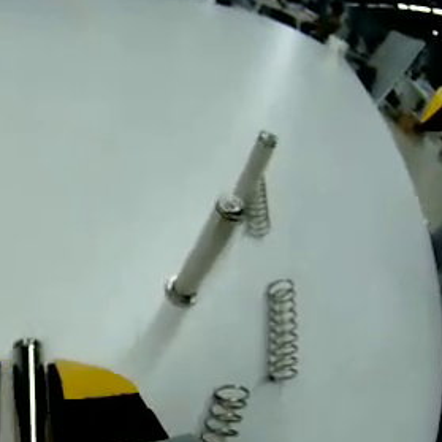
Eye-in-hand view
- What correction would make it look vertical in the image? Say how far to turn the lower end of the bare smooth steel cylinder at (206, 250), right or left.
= Turn it 31 degrees right
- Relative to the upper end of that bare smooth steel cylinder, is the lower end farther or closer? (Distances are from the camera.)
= Farther
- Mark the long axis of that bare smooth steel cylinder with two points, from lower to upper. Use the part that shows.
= (172, 302) and (236, 196)
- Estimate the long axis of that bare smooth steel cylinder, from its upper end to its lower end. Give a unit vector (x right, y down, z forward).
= x=-0.40, y=0.69, z=0.60
